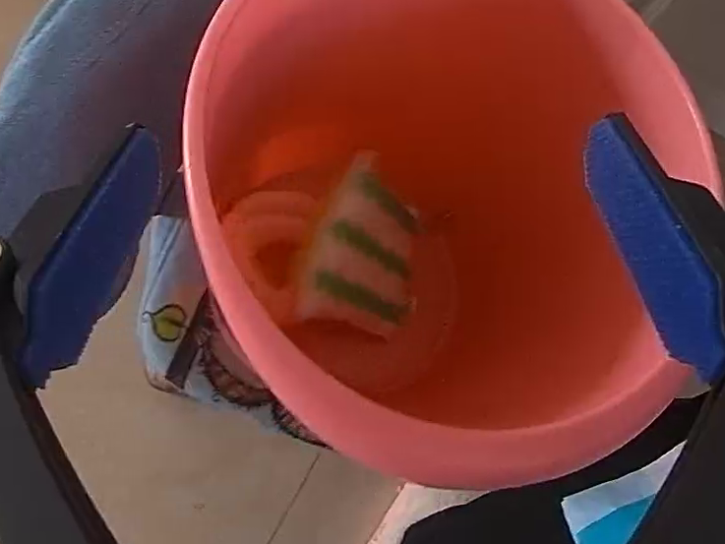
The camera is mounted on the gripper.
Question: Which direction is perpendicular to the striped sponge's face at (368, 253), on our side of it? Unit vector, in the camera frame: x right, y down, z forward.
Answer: [0.81, -0.03, -0.59]

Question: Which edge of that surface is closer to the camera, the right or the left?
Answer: Left.

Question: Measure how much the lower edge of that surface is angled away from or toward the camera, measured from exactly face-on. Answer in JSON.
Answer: {"direction": "toward", "degrees": 5}

